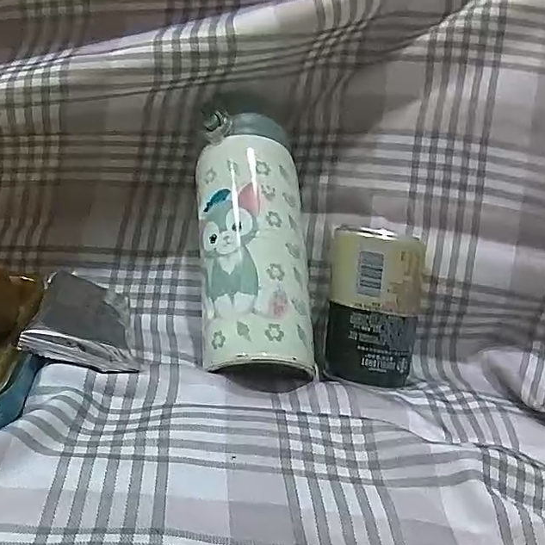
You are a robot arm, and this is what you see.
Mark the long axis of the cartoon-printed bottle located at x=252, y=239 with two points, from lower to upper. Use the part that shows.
x=262, y=387 and x=235, y=93
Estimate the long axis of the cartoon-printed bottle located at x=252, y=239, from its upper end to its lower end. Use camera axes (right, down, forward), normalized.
x=0.05, y=0.90, z=-0.43
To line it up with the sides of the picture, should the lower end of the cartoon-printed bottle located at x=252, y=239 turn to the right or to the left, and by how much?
turn it left by 5 degrees
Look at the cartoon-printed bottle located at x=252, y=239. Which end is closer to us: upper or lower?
lower
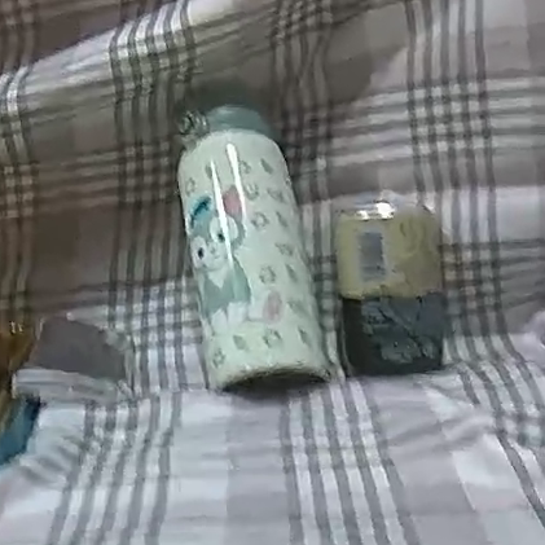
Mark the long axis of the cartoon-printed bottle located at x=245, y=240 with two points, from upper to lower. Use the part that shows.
x=212, y=95 and x=275, y=386
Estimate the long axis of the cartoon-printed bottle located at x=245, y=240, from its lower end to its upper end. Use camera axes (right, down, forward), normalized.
x=-0.18, y=-0.87, z=0.47
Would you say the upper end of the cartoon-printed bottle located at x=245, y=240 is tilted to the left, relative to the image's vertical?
yep
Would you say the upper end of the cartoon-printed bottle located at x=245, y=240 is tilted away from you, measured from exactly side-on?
yep
